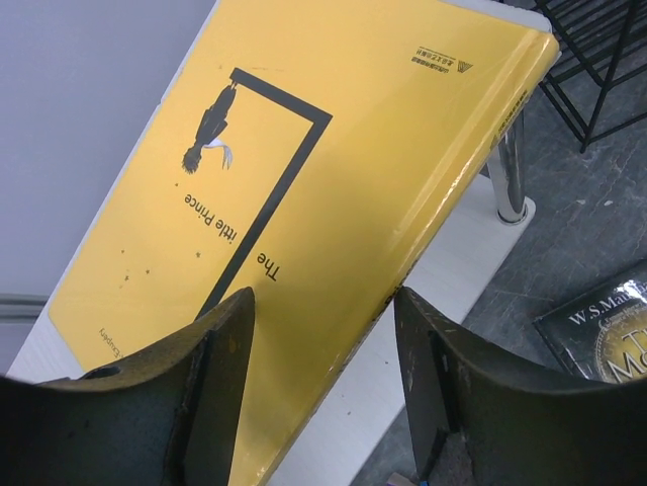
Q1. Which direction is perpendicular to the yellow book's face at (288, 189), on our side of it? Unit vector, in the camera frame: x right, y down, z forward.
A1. (-0.45, -0.15, -0.88)

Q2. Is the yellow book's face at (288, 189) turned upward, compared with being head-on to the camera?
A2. yes

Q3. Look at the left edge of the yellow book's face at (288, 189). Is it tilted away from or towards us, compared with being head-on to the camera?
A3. away from us

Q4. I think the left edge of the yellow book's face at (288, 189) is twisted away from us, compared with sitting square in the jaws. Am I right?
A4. yes

